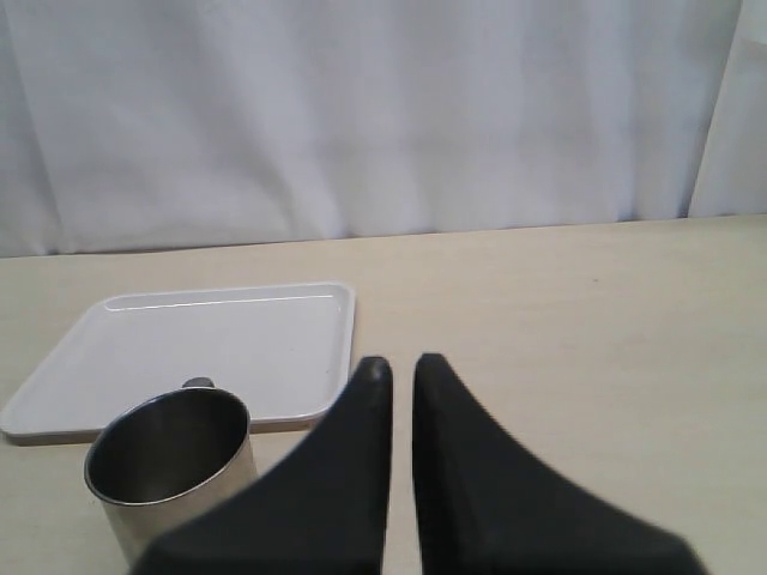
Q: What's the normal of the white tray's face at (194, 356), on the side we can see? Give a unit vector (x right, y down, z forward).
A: [-0.07, -0.87, -0.48]
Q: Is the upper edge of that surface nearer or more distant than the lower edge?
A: more distant
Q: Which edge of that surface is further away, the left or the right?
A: the left edge
